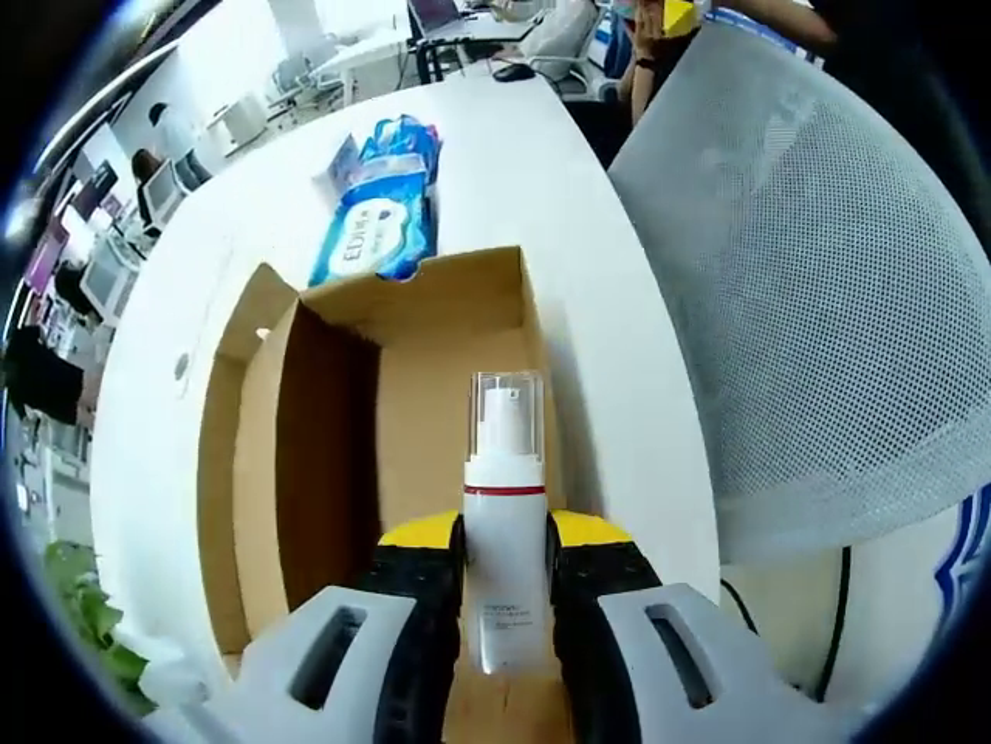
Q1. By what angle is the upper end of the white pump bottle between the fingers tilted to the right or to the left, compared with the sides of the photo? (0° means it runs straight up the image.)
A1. 1° left

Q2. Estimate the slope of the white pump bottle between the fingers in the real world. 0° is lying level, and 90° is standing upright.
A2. 5°

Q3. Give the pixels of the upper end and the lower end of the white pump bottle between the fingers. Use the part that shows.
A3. (505, 372) and (509, 675)

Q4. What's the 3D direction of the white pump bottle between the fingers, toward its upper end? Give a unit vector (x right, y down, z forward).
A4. (0.00, -0.96, 0.29)

